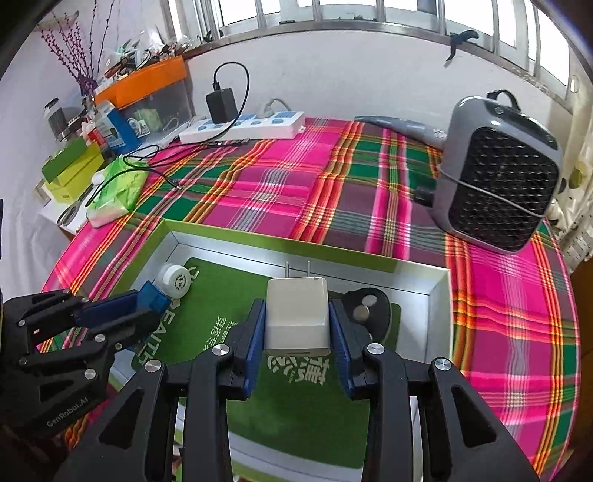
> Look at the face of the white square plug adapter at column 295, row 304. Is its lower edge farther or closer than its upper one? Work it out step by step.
Normal (right, down, forward): (-0.10, -0.63, -0.77)
Result: closer
